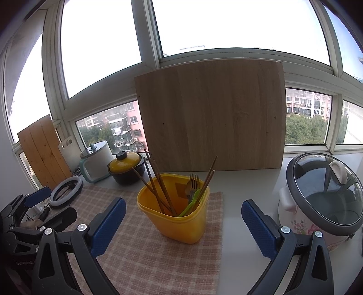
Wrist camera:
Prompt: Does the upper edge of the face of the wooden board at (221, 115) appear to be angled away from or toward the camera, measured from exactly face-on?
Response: toward the camera

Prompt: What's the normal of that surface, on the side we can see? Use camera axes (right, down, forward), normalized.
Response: (-0.23, 0.36, -0.90)

